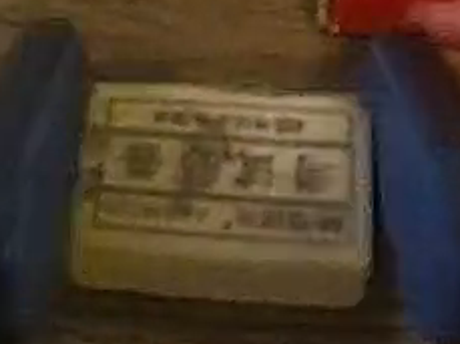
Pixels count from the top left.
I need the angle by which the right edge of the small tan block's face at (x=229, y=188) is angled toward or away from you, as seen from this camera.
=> 0°
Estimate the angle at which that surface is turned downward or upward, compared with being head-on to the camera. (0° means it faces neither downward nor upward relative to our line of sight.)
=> upward by 27°
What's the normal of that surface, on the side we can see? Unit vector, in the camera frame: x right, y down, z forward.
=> [0.01, -0.46, -0.89]
